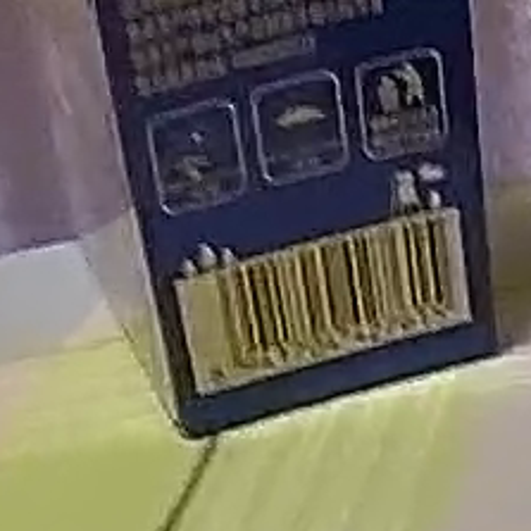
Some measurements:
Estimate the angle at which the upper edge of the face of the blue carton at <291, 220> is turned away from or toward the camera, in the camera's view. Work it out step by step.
Normal (right, down, forward): (0.22, 0.29, -0.93)
Result: 16 degrees toward
